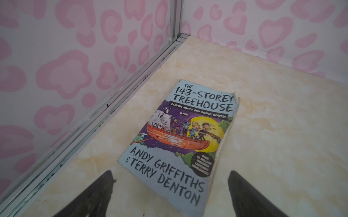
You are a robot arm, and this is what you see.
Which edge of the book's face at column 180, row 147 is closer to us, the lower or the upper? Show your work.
Normal (right, down, forward): [-0.08, -0.64, -0.76]
Result: Lower.
